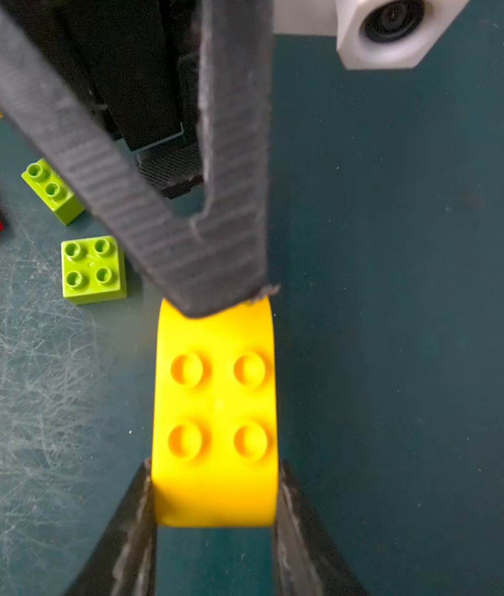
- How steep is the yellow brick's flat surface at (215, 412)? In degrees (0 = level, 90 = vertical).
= 5 deg.
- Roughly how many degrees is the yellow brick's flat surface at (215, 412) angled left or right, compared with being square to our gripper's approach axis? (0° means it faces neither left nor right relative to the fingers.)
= 1 deg right.
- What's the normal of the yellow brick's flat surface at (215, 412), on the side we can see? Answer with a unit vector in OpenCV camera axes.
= x=0.16, y=-0.19, z=-0.97
